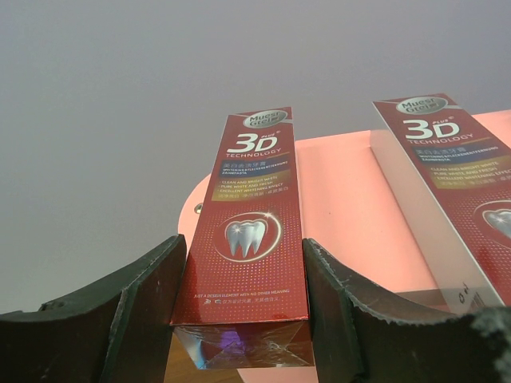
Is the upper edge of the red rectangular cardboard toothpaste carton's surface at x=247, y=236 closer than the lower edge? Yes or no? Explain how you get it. Normal (right, down, forward): [-0.17, -0.75, -0.64]
Result: no
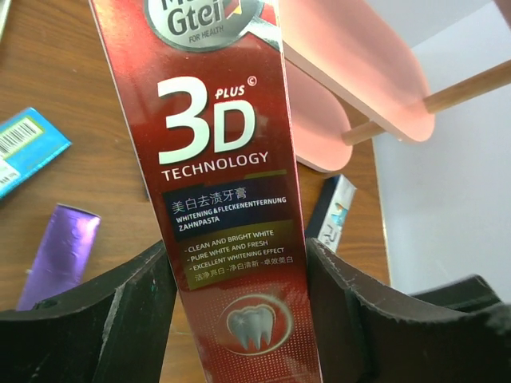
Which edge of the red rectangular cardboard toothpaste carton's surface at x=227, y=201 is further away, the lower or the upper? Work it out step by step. Normal (right, down, forward): [0.06, 0.31, -0.95]
Result: lower
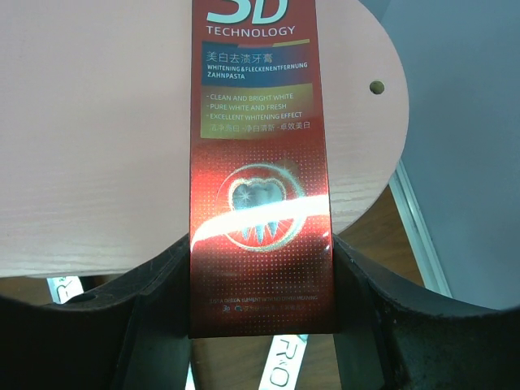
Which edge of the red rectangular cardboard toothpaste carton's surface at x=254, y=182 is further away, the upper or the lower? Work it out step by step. Normal (right, down, forward): [0.01, -0.22, -0.98]
Result: upper
